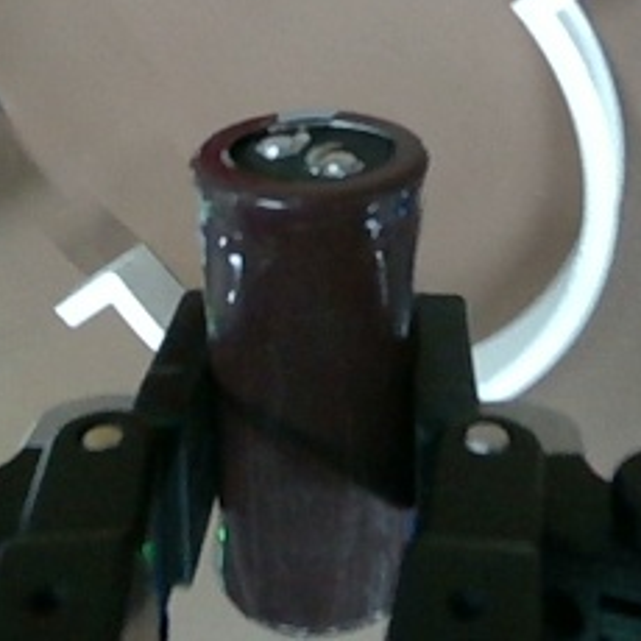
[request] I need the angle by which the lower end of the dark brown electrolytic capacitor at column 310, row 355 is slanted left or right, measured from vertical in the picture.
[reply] 2 deg right
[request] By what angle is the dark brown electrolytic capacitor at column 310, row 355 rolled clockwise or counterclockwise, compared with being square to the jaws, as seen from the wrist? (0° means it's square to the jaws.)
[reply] 0 deg
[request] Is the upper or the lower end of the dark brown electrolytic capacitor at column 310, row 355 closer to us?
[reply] upper
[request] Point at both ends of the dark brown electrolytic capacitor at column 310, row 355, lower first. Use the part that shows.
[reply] column 317, row 631 and column 303, row 113
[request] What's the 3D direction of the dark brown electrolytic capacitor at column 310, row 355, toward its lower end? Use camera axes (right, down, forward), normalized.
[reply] (0.03, 0.89, 0.46)
